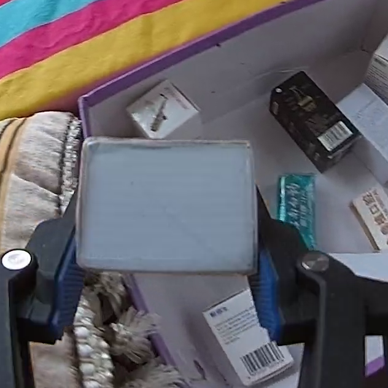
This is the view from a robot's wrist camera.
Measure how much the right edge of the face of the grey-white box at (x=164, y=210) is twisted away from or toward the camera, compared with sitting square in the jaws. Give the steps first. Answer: Normal (right, down, forward): [0.10, -0.12, -0.99]
Line between the fingertips: [1.00, -0.01, 0.07]
Result: away by 2°
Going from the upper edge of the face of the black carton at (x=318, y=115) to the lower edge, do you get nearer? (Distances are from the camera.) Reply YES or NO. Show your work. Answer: Normal (right, down, forward): [-0.13, -0.30, -0.94]
Result: YES
